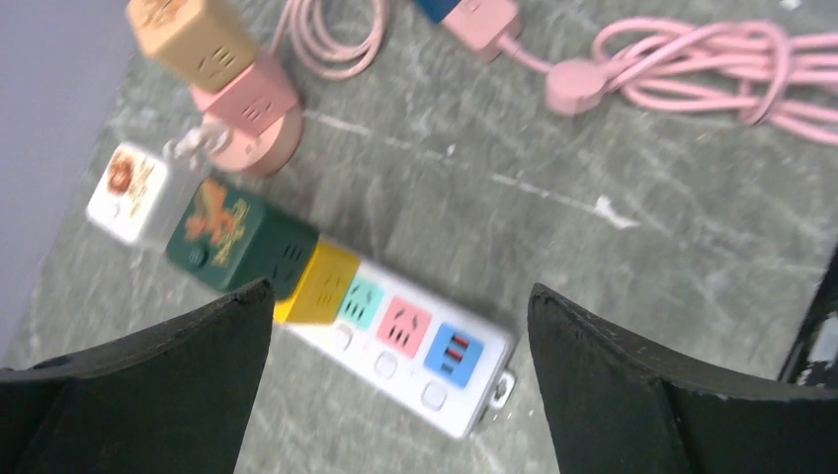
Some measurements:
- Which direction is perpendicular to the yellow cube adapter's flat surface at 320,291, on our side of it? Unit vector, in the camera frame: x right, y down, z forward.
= (0.83, 0.36, -0.43)
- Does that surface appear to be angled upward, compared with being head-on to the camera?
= no
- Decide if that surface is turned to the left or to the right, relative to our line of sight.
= right
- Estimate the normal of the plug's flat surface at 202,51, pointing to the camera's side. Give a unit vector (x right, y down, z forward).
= (0.49, 0.80, -0.35)
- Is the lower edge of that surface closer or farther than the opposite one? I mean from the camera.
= farther
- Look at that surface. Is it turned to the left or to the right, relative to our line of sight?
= right
